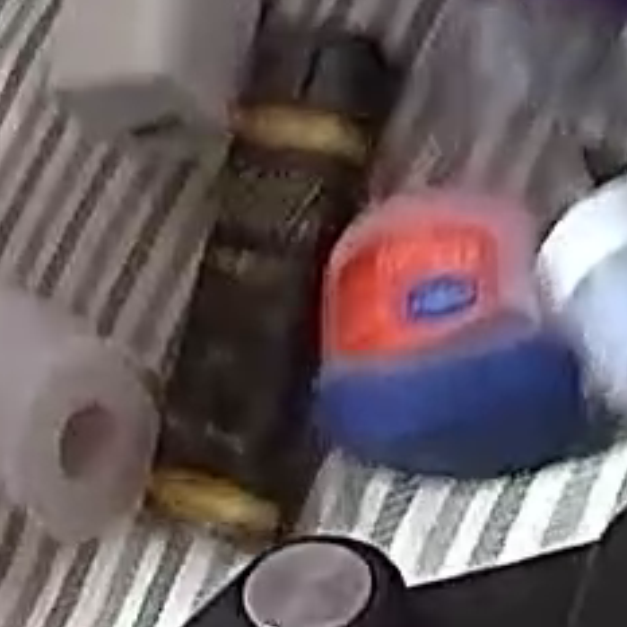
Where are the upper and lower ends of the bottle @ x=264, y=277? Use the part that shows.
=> x=328, y=22 and x=214, y=533
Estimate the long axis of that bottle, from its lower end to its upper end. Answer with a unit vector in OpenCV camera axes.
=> x=0.24, y=-0.96, z=0.17
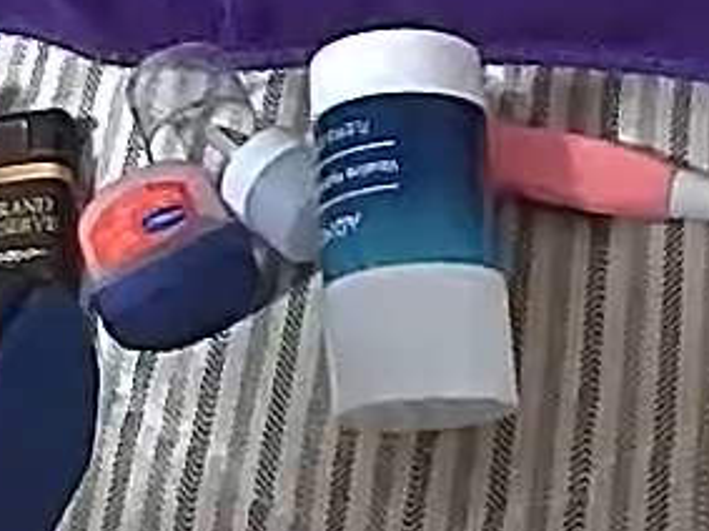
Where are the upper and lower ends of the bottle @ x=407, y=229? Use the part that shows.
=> x=402, y=30 and x=416, y=428
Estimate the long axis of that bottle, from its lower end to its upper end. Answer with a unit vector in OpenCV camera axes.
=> x=-0.01, y=-0.97, z=0.26
